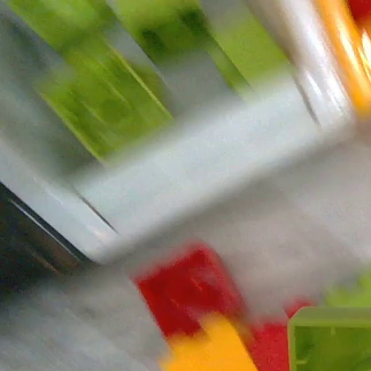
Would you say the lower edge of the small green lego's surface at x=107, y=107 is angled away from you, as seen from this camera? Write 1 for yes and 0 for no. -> 0
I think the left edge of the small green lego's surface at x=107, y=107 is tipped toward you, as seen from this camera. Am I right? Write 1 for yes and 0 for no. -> 0
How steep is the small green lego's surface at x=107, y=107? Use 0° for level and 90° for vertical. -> 8°
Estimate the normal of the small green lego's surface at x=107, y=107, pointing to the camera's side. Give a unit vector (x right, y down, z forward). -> [-0.22, -0.25, -0.94]
